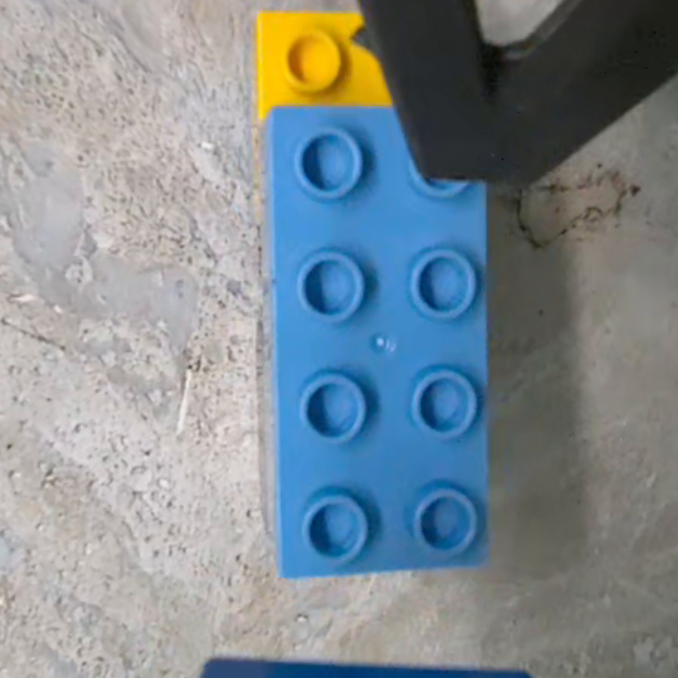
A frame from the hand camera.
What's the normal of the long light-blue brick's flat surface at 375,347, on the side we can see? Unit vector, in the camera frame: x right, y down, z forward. [0.10, 0.08, -0.99]
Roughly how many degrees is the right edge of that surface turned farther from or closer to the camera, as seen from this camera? 8° farther from the camera
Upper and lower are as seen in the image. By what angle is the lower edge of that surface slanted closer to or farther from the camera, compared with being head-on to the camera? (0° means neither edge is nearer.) 5° farther from the camera
